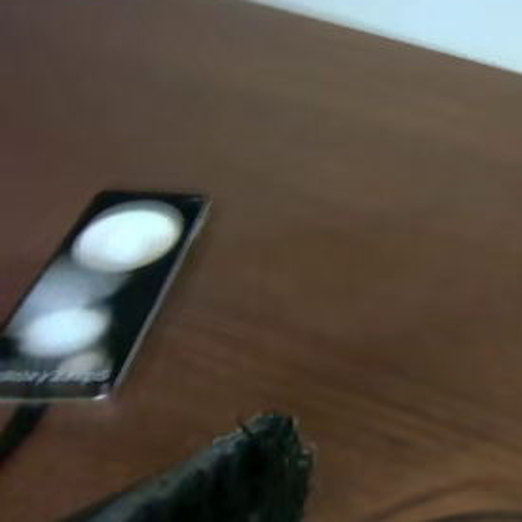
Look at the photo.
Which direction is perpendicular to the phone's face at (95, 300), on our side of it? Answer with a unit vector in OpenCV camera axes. [-0.19, -0.69, -0.70]
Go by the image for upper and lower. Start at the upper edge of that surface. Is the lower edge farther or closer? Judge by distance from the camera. Closer
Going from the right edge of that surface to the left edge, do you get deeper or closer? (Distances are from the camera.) Deeper
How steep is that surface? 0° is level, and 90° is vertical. 1 degree
